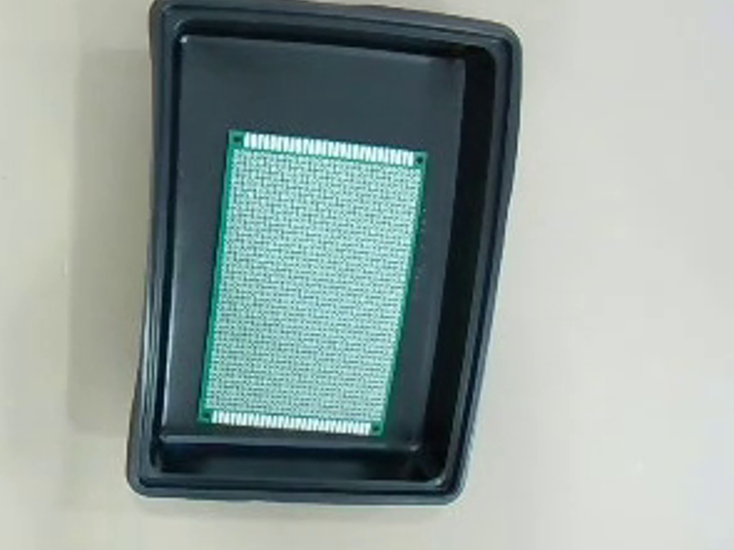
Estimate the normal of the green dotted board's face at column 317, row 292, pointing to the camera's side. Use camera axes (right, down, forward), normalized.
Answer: [0.26, 0.23, -0.94]
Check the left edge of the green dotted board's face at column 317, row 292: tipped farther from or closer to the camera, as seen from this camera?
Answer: closer
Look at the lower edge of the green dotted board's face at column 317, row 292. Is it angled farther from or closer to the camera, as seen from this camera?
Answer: farther
